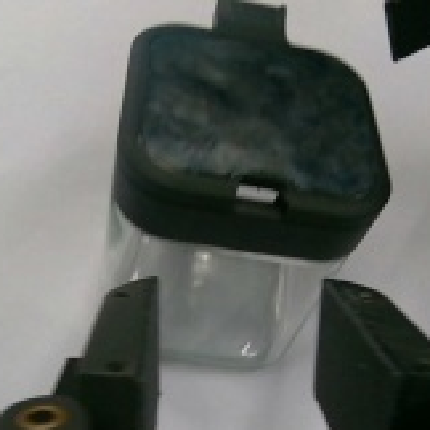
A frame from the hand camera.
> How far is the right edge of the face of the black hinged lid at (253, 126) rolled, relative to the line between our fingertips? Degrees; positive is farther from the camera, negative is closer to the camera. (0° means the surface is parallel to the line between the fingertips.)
10
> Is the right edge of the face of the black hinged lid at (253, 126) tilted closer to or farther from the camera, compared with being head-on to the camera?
farther
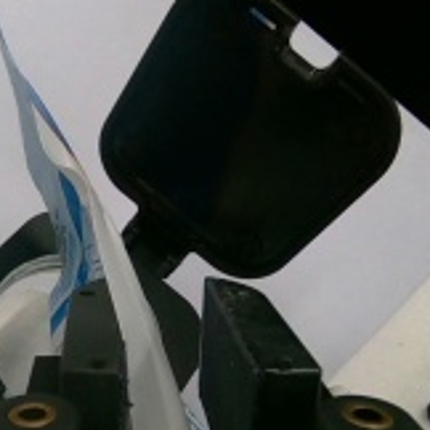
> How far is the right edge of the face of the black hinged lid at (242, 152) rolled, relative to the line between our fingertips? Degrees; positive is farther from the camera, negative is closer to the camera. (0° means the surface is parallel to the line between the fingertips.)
-28
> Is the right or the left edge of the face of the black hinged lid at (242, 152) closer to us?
right
